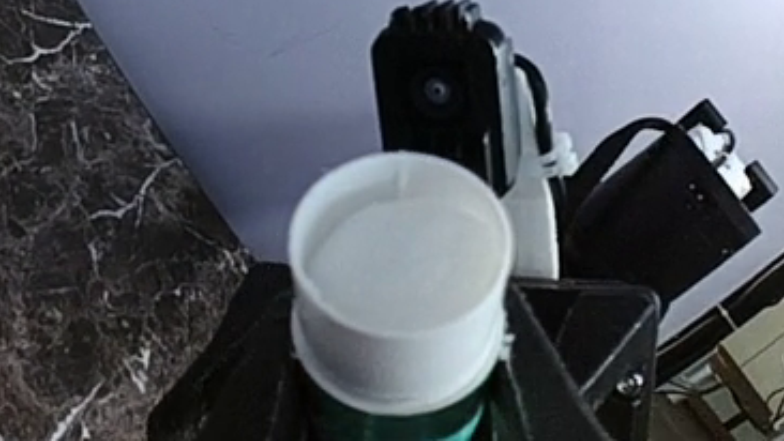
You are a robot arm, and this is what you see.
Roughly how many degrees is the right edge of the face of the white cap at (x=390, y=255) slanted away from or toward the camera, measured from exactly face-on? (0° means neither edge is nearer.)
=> 0 degrees
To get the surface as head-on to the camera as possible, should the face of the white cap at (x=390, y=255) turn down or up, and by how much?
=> Turn it down by 19 degrees
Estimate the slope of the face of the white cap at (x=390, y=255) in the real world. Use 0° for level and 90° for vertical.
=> 62 degrees
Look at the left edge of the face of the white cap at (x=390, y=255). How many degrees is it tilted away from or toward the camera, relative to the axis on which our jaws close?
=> Toward the camera by 1 degree
